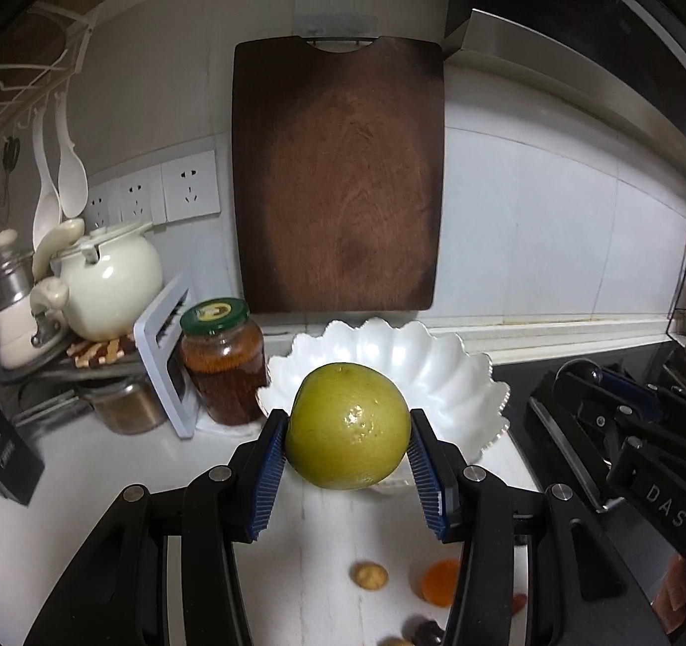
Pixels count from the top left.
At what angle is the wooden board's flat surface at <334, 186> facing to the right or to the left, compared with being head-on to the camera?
1° right.
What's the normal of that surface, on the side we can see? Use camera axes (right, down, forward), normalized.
(0.04, 0.45, -0.89)
